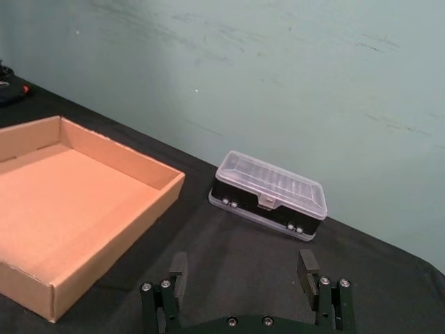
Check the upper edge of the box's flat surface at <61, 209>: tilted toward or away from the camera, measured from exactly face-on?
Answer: Away
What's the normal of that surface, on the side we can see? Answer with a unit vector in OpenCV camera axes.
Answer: (0.30, -0.84, -0.44)
